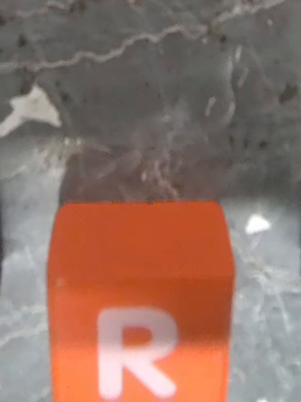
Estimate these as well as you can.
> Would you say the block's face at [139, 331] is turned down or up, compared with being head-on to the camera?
Down
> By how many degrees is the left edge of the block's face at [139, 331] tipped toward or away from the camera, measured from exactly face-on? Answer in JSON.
{"direction": "toward", "degrees": 4}
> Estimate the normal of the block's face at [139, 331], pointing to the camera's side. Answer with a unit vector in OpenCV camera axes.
x=0.06, y=0.64, z=-0.76
